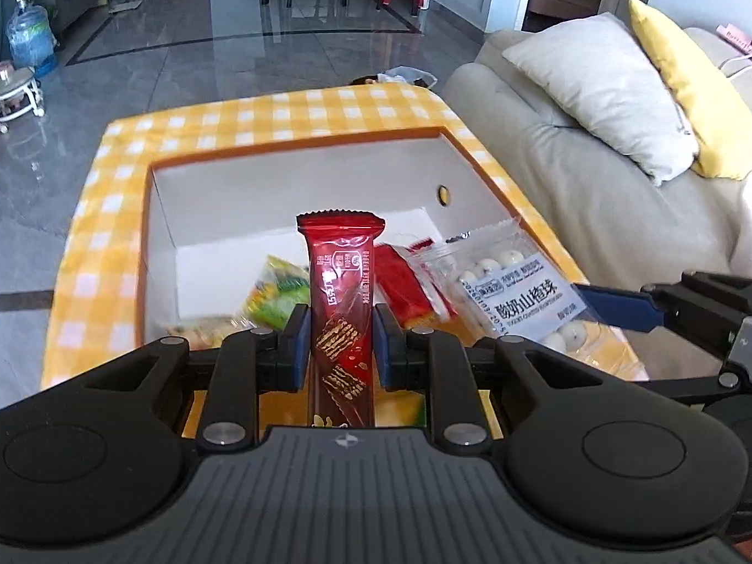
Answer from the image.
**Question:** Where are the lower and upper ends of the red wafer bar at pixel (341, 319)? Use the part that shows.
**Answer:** (341, 428) and (342, 210)

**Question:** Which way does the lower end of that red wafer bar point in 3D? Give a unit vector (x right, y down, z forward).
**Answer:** x=0.03, y=0.96, z=-0.28

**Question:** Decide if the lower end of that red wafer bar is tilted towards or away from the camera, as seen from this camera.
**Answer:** towards the camera

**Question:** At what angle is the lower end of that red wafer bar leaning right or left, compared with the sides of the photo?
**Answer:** 0 deg

